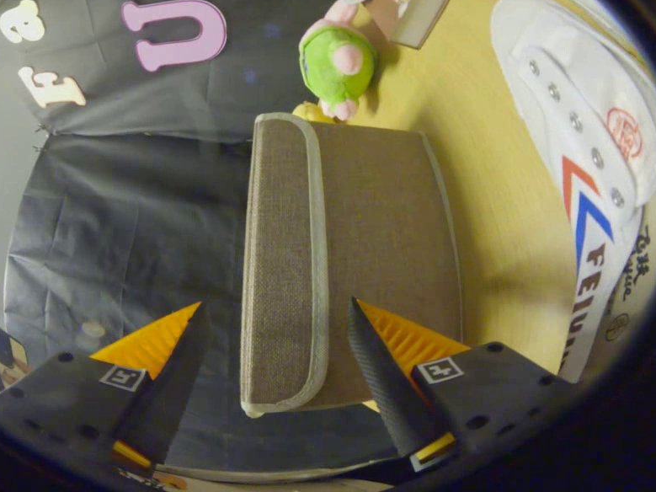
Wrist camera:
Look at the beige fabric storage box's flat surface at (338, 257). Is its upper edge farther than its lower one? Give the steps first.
Normal (right, down, forward): (0.30, -0.27, -0.92)
Result: yes
